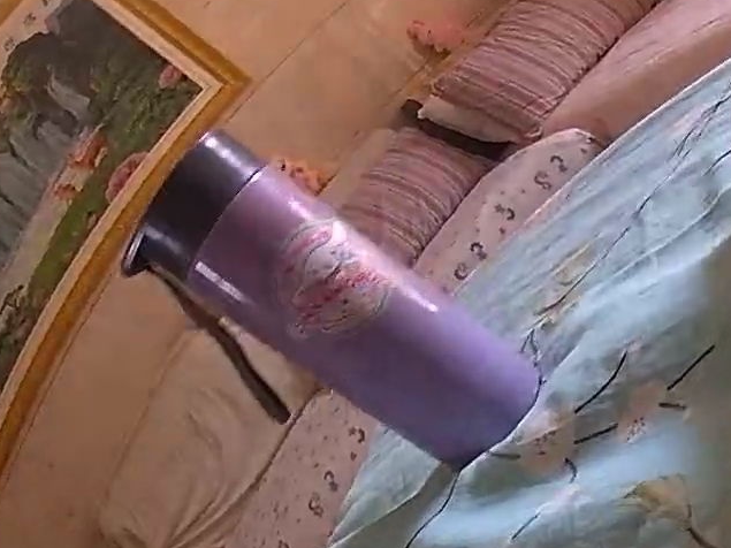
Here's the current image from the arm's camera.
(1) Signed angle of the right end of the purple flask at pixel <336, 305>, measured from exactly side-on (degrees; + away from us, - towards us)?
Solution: 2
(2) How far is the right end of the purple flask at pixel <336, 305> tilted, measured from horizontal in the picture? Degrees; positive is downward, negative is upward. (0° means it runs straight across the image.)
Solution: 37
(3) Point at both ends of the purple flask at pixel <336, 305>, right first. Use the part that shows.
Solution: <511, 433> and <167, 177>
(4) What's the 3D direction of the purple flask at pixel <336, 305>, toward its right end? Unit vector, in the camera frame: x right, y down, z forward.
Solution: x=0.80, y=0.60, z=0.04
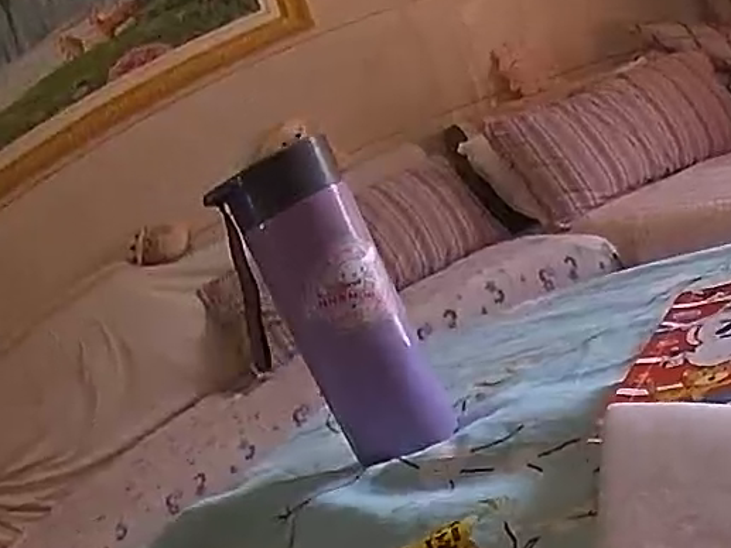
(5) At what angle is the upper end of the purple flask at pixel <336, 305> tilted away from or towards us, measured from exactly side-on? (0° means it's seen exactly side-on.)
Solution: 4° towards
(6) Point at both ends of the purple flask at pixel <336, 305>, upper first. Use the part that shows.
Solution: <262, 153> and <415, 456>
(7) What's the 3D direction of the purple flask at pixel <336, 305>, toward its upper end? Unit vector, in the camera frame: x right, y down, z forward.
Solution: x=-0.46, y=-0.89, z=-0.05
